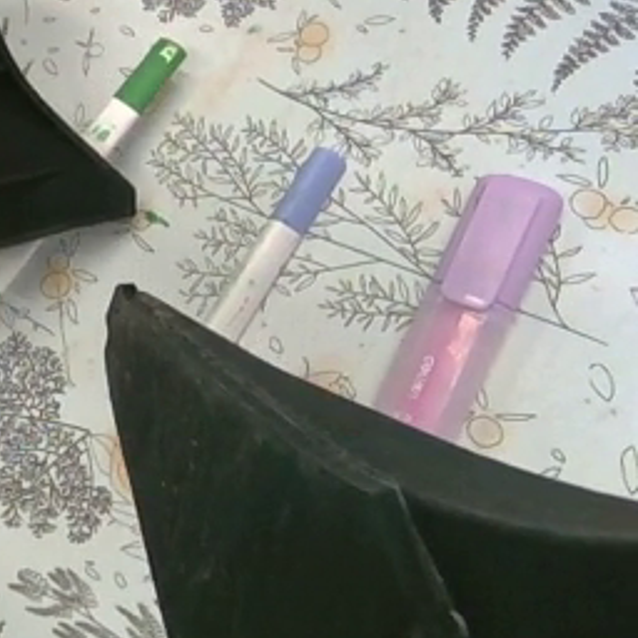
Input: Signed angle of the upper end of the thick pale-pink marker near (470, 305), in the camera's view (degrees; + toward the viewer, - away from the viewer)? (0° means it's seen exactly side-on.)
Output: -5
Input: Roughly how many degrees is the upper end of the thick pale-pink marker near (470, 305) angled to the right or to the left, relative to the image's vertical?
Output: 26° to the right
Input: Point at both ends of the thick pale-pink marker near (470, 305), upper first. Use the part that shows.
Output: (530, 181) and (412, 425)
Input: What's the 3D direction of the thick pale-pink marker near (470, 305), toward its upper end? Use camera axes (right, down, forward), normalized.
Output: [0.42, -0.91, 0.03]
